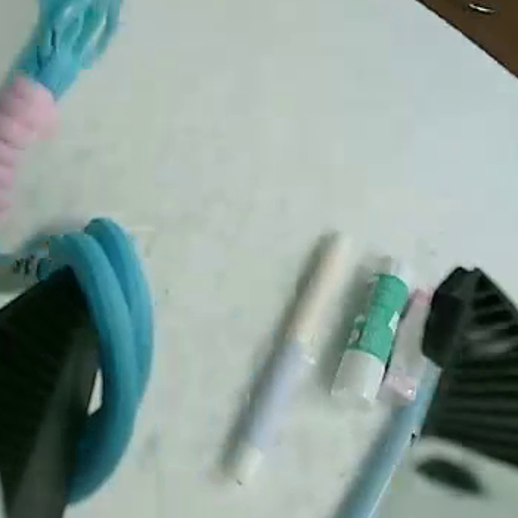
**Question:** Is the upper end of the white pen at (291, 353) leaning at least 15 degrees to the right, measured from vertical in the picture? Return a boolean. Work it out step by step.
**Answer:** Ends: upper (345, 236); lower (234, 479)
Result: true

